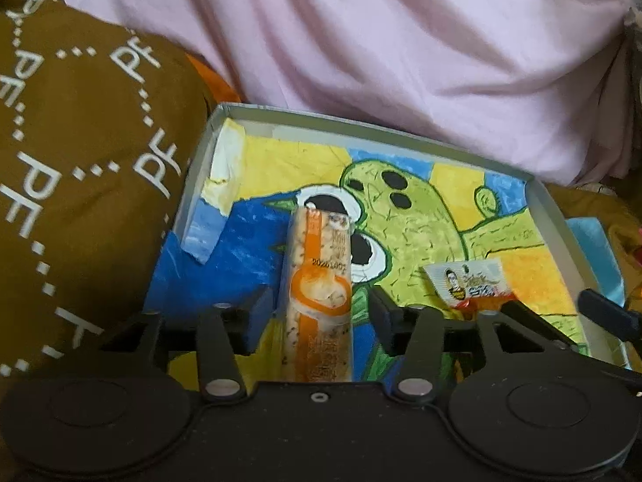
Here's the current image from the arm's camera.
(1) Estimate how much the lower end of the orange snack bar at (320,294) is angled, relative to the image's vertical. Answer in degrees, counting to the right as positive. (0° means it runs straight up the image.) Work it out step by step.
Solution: Ends: lower (317,382); upper (322,205)
Result: -1
